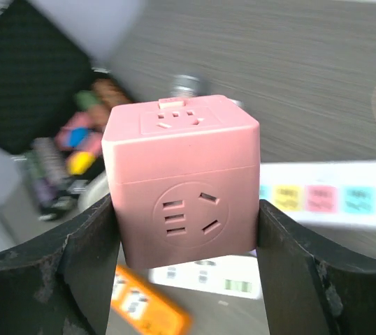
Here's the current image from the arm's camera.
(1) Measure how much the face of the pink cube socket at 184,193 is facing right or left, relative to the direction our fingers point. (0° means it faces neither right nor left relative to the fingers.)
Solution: right by 7 deg
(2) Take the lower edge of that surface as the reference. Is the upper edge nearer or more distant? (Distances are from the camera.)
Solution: nearer
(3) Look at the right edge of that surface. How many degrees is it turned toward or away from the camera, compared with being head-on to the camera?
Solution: away by 4 deg
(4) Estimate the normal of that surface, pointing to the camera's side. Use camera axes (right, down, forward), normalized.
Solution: x=0.08, y=0.37, z=-0.92
